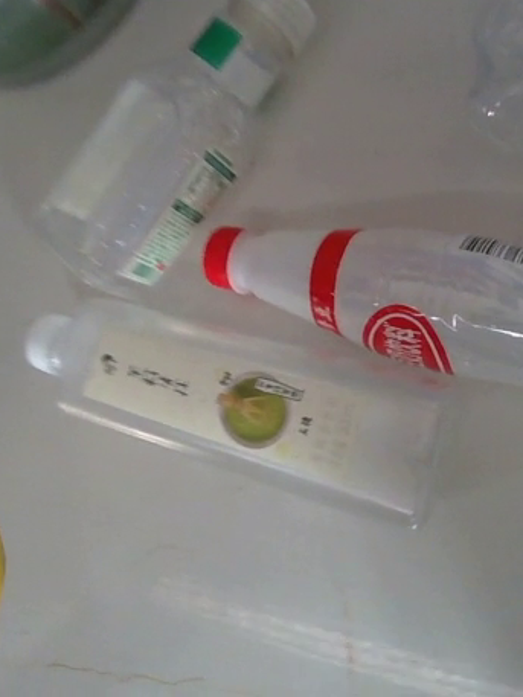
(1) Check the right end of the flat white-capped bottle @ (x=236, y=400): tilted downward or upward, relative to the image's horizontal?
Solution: downward
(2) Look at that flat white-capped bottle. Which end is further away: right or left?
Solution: the left end
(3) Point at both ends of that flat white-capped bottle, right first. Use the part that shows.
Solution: (x=446, y=465) and (x=28, y=335)
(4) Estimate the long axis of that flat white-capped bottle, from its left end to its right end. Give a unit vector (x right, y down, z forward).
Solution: x=0.90, y=0.24, z=-0.37
